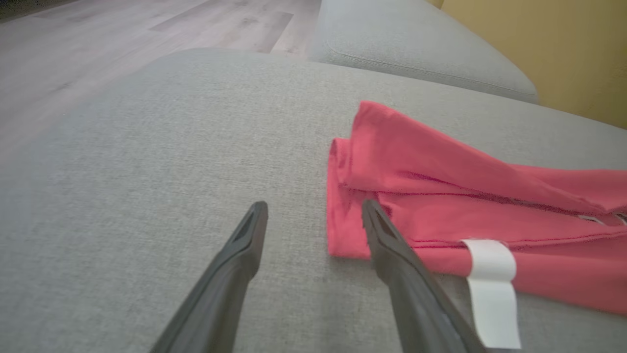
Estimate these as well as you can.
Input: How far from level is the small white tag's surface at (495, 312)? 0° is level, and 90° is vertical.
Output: 11°
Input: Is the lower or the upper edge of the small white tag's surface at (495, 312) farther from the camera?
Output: upper
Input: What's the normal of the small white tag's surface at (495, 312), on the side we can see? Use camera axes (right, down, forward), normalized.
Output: x=-0.01, y=-0.54, z=-0.84
